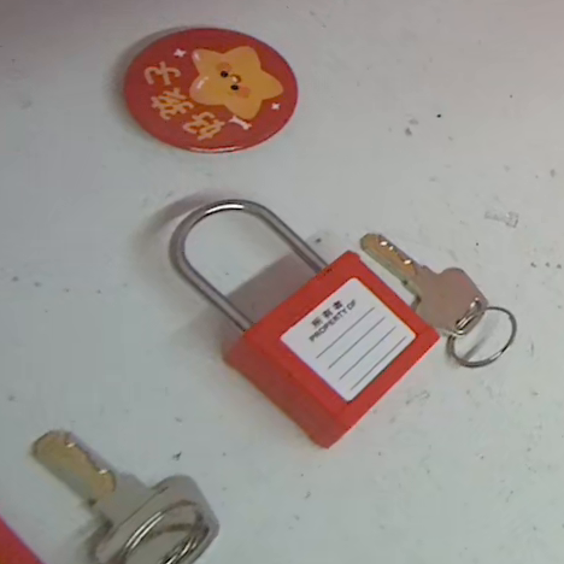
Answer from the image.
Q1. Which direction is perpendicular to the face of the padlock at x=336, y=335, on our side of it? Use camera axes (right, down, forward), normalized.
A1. [0.24, -0.35, -0.91]

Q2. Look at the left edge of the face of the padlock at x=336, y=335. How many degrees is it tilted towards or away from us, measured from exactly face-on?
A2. towards us by 16 degrees

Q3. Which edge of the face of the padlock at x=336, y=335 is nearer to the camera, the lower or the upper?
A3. the lower edge

